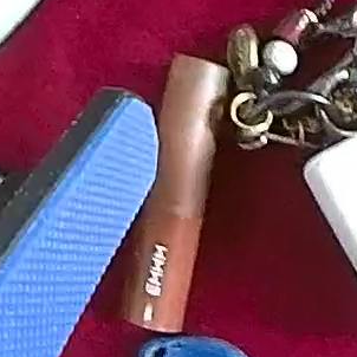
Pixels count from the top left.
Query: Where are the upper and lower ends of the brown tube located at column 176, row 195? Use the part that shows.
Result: column 205, row 60 and column 152, row 331
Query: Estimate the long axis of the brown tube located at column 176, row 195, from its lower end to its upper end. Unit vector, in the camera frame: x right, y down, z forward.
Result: (0.23, -0.97, -0.02)
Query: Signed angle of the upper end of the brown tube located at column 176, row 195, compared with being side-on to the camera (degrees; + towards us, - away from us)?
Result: 2
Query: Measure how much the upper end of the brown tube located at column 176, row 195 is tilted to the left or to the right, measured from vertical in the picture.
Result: 11° to the right.
